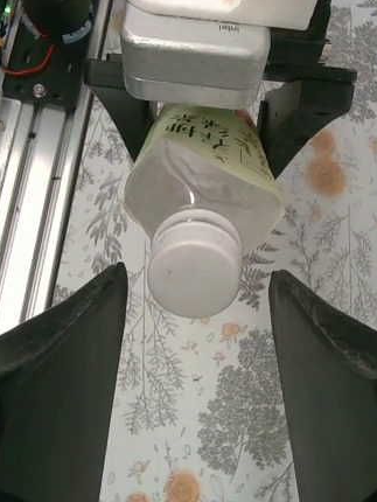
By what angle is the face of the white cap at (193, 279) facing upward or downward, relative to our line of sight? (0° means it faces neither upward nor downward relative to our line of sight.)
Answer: 30 degrees downward
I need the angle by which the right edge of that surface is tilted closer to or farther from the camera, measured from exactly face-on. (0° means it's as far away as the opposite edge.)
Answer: 1 degree closer to the camera
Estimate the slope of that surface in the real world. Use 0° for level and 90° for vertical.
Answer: 39 degrees
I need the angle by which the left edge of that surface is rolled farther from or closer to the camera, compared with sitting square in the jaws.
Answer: 1 degree closer to the camera
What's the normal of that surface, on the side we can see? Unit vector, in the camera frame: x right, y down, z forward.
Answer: x=-0.02, y=0.45, z=-0.89
